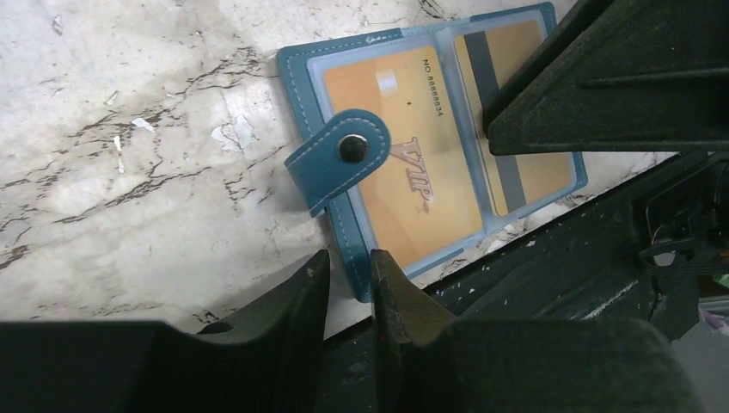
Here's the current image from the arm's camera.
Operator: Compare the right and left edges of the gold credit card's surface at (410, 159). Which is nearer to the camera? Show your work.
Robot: Normal (right, down, forward): [0.42, 0.05, -0.91]
Result: left
